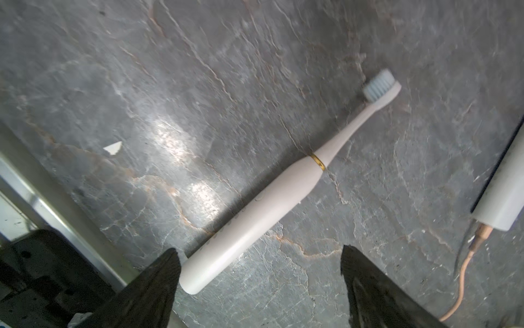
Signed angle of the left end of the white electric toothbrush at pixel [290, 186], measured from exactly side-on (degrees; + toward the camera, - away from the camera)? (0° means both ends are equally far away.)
-2

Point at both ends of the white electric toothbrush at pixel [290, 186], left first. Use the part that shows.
[183, 289] and [400, 80]

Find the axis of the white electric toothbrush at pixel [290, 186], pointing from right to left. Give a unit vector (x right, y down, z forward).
(-0.74, 0.67, 0.05)

